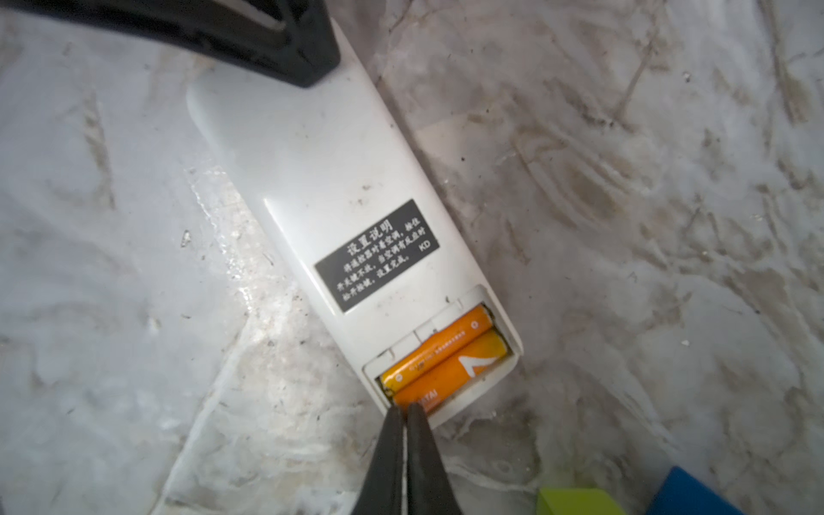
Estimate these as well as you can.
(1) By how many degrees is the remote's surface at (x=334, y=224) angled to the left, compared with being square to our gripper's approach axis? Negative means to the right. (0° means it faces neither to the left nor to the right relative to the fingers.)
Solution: -5
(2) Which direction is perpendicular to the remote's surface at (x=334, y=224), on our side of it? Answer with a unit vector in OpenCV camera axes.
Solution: [0.11, 0.04, -0.99]
